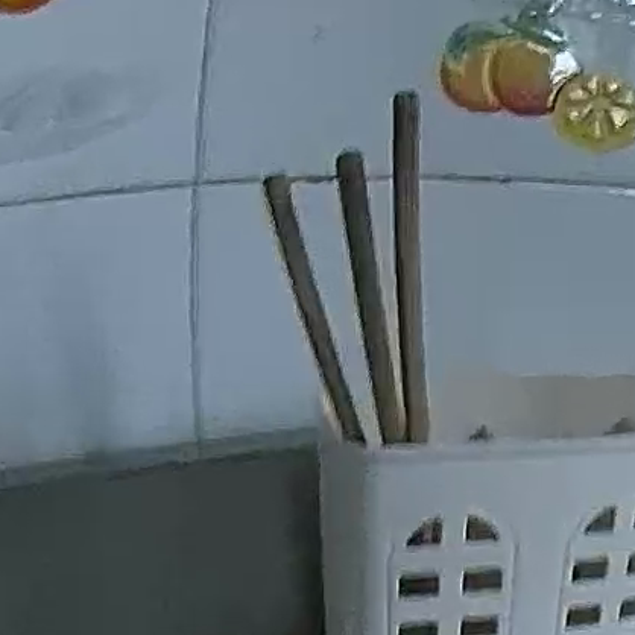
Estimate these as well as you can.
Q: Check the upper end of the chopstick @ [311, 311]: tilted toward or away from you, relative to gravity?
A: Toward.
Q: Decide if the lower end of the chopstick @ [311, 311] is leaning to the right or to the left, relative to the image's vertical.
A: Right.
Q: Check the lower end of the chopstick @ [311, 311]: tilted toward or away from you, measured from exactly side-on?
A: Away.
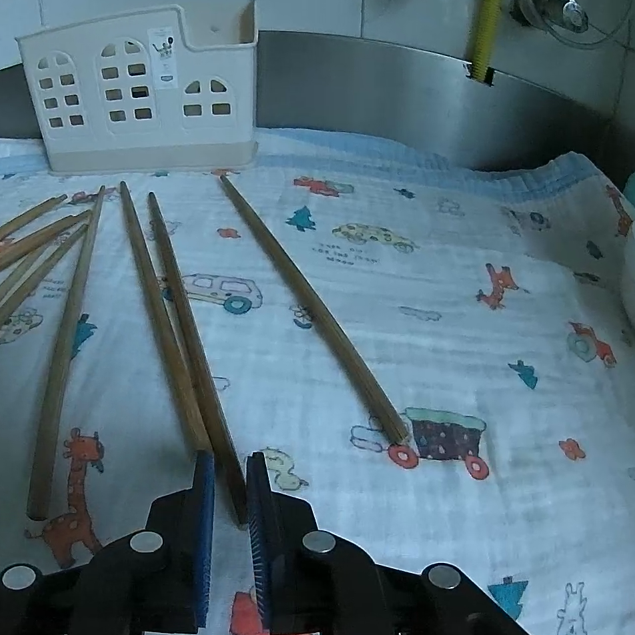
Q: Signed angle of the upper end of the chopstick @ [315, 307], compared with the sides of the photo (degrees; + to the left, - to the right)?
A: 35
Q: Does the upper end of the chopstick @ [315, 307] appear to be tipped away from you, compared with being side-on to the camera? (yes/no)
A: Yes.
